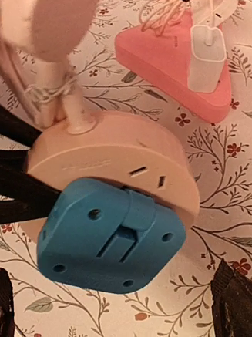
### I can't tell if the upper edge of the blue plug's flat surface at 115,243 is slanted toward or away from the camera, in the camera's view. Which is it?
Toward the camera

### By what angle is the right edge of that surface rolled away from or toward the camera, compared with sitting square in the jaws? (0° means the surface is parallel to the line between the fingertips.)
Away from the camera by 9 degrees

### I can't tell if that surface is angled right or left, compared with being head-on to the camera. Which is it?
Right

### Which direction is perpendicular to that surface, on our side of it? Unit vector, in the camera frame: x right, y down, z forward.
[0.22, 0.44, -0.87]

